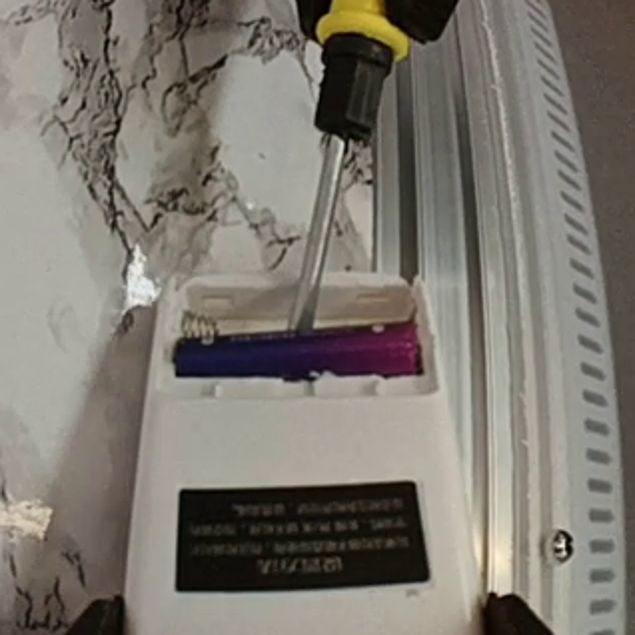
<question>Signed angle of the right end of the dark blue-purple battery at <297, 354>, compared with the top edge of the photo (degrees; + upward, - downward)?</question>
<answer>3</answer>
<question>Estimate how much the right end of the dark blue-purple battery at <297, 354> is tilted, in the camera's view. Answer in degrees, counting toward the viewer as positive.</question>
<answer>0</answer>
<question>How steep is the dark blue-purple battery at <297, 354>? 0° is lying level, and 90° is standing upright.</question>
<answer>36°</answer>
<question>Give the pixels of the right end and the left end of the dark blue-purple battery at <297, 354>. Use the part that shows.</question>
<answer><421, 346> and <174, 361></answer>
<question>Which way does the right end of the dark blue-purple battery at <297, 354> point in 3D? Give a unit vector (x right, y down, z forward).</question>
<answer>(1.00, -0.06, 0.03)</answer>
